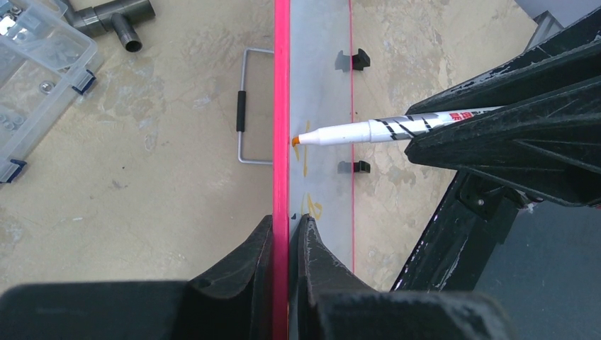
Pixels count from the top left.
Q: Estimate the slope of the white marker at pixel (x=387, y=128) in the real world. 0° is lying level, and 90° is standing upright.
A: 24 degrees
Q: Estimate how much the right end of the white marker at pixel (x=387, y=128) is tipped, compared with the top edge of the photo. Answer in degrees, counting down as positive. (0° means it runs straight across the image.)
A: -9
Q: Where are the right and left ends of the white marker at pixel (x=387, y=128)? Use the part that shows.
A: (x=501, y=111) and (x=292, y=143)
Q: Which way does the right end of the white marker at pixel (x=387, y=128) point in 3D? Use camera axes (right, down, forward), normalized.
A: (0.98, -0.14, -0.16)
